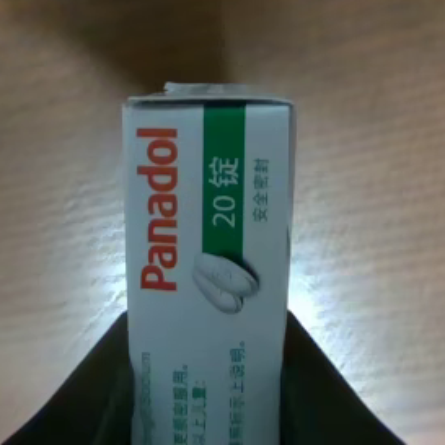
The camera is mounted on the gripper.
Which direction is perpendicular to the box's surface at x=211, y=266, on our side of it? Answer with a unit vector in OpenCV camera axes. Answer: [-0.02, 0.28, -0.96]
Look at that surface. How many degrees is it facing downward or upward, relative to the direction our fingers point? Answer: Upward by 17°
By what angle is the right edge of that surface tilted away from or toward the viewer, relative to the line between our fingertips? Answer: Toward the viewer by 3°
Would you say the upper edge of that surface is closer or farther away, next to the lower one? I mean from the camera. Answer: Closer
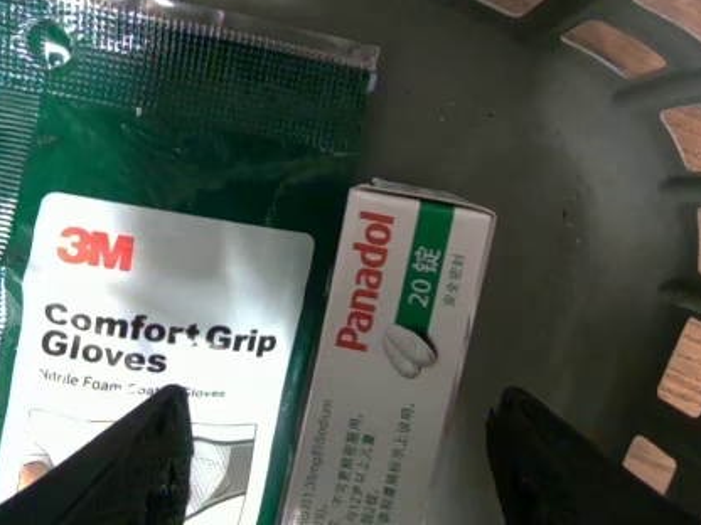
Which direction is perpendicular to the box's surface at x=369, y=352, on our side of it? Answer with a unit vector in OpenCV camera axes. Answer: [0.06, 0.16, -0.98]
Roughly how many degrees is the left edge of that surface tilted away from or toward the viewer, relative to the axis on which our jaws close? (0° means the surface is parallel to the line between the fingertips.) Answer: Toward the viewer by 2°
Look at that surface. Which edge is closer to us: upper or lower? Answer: The upper edge
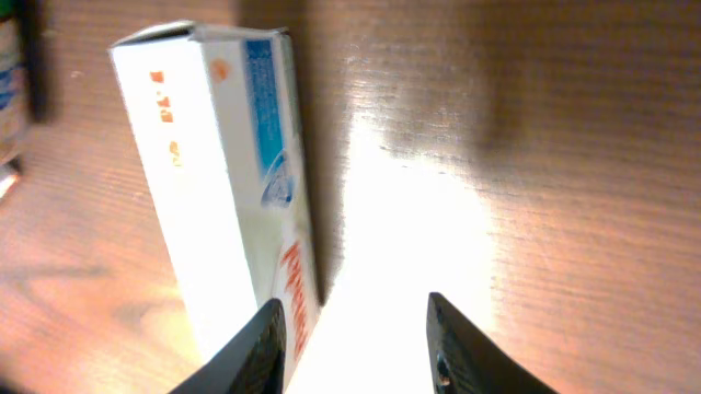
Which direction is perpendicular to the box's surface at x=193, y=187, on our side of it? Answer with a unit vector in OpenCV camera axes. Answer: [-0.21, 0.42, -0.88]
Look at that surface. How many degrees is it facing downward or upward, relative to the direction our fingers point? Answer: Downward by 1°
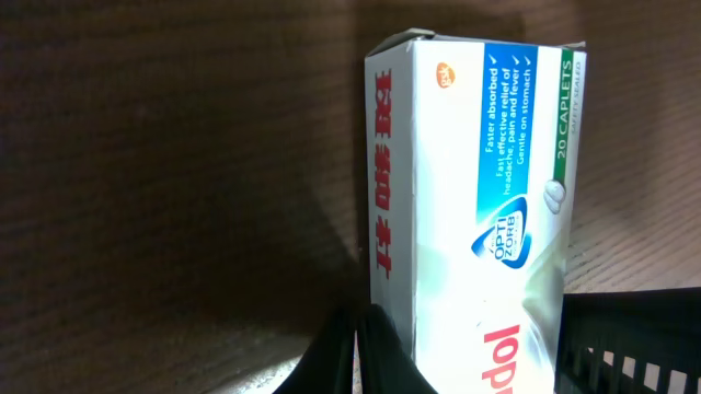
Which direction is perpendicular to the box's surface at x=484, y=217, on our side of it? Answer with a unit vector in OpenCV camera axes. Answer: [0.36, 0.16, -0.92]
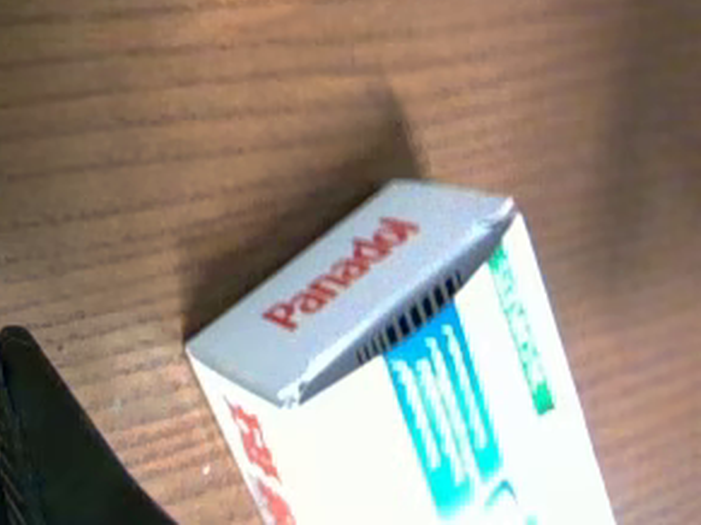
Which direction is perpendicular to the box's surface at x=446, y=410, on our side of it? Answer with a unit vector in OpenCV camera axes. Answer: [0.73, 0.20, -0.65]
